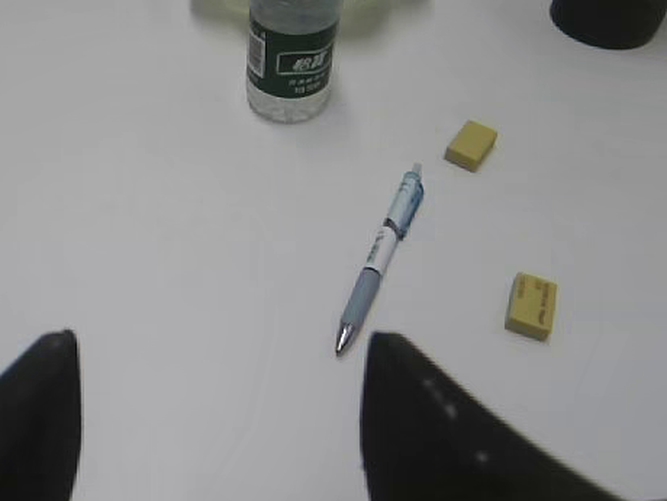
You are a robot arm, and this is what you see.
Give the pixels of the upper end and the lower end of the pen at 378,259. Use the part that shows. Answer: 422,165 and 335,354
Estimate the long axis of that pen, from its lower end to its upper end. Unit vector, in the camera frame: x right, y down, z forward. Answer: (0.37, -0.72, 0.59)
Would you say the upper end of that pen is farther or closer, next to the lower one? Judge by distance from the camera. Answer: farther
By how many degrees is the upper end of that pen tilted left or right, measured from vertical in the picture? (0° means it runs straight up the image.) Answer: 25 degrees right
